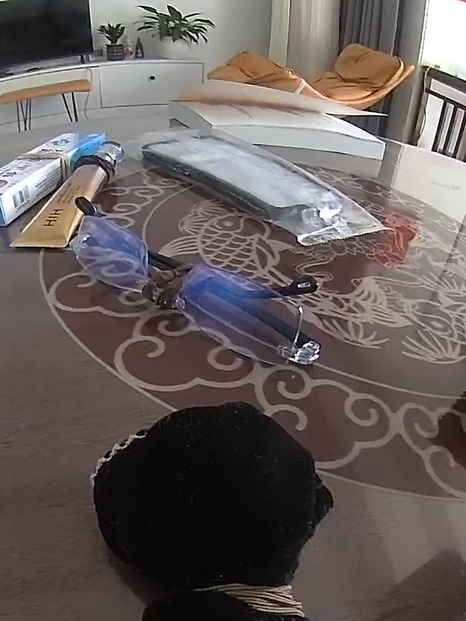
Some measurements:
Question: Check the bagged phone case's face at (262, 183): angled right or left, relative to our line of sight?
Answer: Right

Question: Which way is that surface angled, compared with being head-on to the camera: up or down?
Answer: Up

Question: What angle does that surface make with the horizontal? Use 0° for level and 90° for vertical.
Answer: 1 degree

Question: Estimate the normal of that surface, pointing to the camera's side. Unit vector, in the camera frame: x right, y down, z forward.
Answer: (0.13, -0.78, -0.61)

